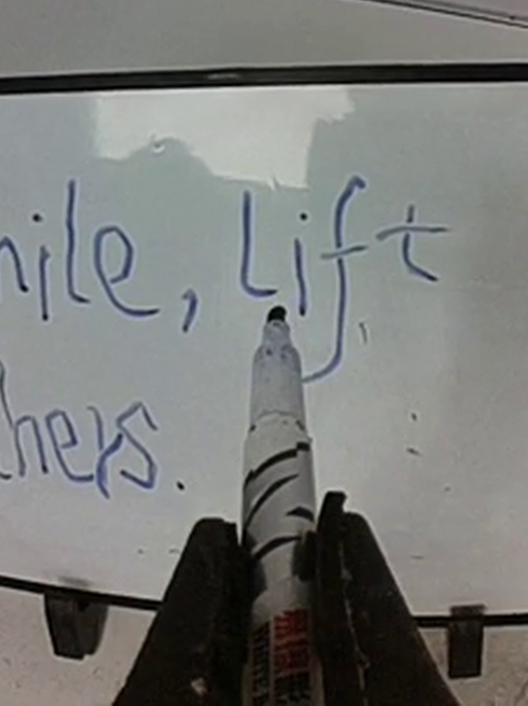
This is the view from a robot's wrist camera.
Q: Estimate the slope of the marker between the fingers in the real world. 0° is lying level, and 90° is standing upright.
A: 24°
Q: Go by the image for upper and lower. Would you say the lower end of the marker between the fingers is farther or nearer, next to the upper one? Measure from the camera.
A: nearer
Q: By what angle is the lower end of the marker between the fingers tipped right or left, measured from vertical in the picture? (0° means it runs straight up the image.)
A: right by 1°
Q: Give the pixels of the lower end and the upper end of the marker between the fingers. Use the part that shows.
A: <282, 705> and <277, 307>
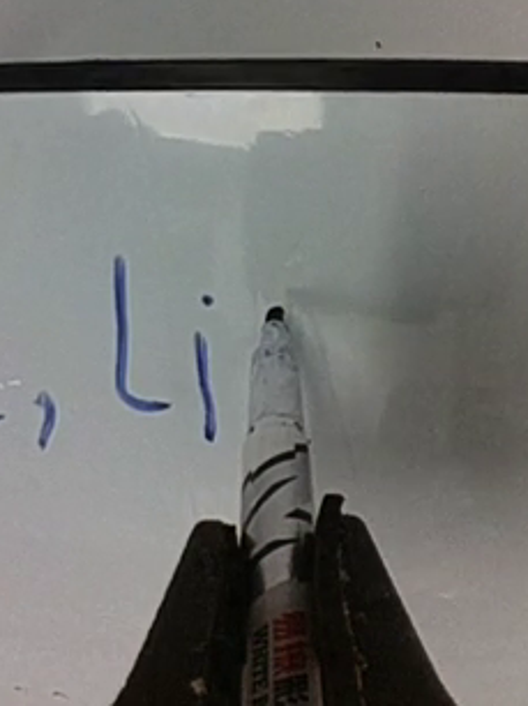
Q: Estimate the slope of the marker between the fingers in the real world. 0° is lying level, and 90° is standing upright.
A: 36°
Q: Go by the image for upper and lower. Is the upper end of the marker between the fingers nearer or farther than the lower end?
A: farther
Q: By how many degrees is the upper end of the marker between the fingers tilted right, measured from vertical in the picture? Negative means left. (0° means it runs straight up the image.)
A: 0
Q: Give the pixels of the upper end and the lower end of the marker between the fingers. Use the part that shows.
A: <275, 307> and <278, 705>
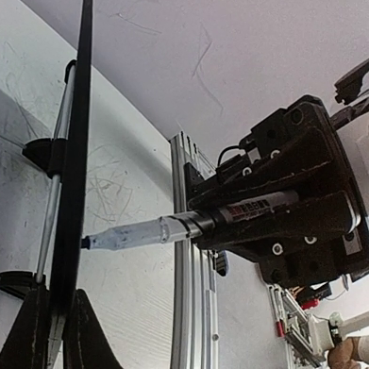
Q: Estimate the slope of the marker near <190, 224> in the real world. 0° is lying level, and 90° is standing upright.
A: 29°
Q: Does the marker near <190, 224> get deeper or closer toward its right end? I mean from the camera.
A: deeper
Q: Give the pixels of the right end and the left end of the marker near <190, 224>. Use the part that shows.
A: <297, 194> and <81, 245>
